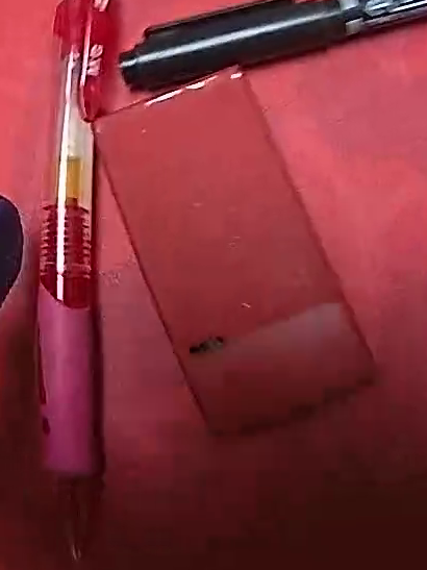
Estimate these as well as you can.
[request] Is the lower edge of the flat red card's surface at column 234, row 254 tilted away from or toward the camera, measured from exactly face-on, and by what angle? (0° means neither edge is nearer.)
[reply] Toward by 7°
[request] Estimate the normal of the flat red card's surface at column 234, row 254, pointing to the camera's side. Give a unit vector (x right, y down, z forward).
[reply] x=-0.05, y=-0.07, z=-1.00
